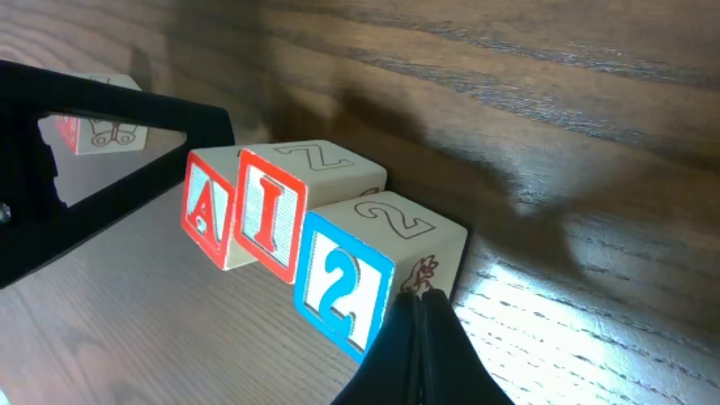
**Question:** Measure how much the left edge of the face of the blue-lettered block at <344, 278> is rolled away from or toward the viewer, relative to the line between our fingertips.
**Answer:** Away from the viewer by 34°.

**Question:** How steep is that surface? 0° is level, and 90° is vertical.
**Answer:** 5°.

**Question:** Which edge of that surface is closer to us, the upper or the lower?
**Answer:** The upper edge.

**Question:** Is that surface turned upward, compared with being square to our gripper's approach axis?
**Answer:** Yes.

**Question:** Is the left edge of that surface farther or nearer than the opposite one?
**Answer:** Farther.

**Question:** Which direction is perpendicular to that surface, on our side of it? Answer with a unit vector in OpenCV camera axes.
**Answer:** [-0.67, 0.11, -0.74]

